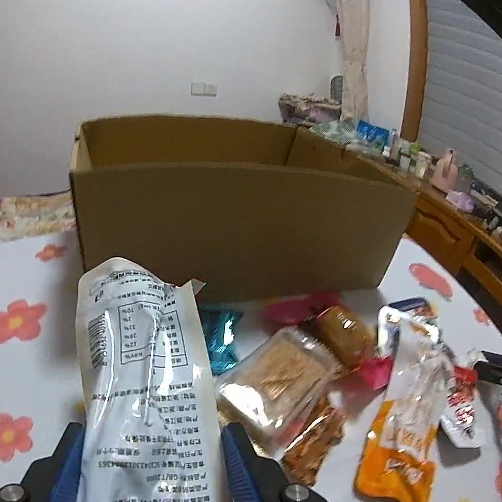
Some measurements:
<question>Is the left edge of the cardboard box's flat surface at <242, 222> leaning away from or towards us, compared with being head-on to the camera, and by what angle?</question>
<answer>26 deg towards.</answer>
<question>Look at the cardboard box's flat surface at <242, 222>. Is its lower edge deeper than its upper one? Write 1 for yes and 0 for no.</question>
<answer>1</answer>
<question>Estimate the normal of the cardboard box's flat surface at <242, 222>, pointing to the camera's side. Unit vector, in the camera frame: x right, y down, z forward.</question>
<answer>(0.39, 0.56, -0.73)</answer>
